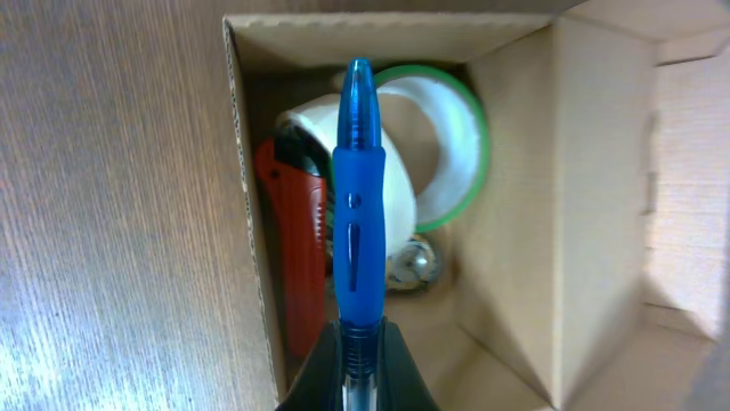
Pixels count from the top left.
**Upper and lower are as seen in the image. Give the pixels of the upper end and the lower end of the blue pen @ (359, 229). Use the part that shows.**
(357, 58) and (361, 409)

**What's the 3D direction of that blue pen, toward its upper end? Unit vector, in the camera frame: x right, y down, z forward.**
x=-0.01, y=-1.00, z=-0.08

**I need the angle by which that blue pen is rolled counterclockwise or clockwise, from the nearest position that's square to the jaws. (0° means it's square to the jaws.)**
1 deg CCW

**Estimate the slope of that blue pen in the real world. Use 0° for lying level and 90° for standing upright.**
3 deg

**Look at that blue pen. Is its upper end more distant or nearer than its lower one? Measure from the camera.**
nearer

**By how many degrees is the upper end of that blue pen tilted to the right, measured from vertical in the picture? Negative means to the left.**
-1

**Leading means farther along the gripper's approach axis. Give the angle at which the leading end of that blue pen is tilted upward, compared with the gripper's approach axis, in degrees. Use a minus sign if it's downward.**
70

